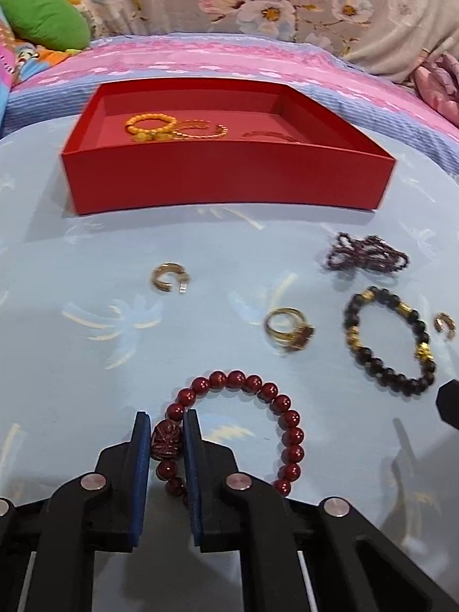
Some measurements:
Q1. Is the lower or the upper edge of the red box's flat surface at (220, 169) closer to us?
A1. The upper edge.

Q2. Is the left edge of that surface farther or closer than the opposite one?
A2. Closer.

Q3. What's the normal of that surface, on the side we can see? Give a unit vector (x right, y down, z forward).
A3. [0.18, 0.80, -0.57]

